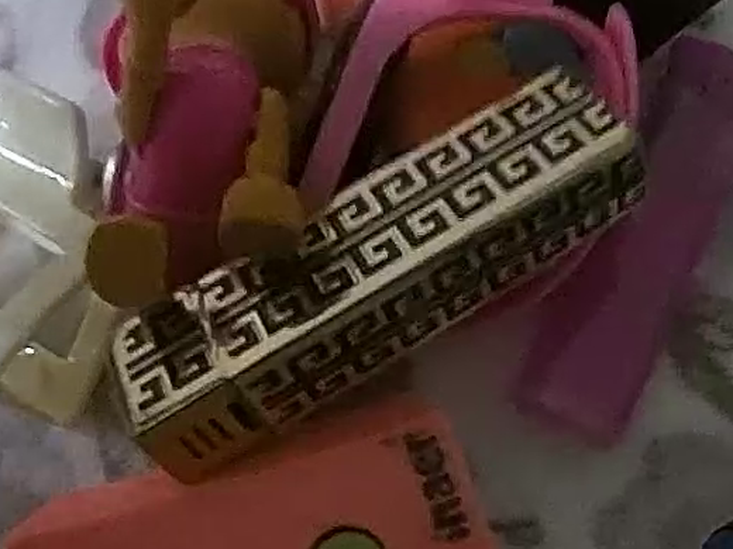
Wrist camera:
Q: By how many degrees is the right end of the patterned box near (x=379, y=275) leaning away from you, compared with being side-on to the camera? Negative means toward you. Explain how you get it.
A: Ends: right (x=624, y=115); left (x=132, y=434)
Axis, left to right (right, down, forward): x=0.84, y=-0.54, z=0.05
Result: 4
